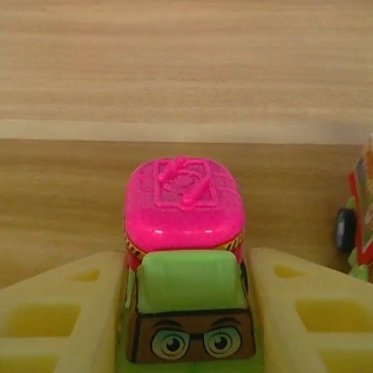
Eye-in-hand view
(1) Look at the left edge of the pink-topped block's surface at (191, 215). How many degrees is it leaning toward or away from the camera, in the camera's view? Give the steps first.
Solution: Normal (right, down, forward): [0.02, -0.72, -0.70]
Result: toward the camera by 2°
